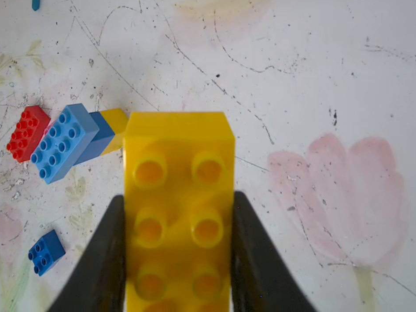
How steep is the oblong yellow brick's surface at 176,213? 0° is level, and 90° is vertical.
28 degrees

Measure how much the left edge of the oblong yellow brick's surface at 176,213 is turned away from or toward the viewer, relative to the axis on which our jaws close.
toward by 2 degrees

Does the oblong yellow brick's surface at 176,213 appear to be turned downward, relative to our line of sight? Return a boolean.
true

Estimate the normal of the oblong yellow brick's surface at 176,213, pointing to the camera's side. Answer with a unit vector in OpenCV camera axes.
[0.14, 0.37, -0.92]

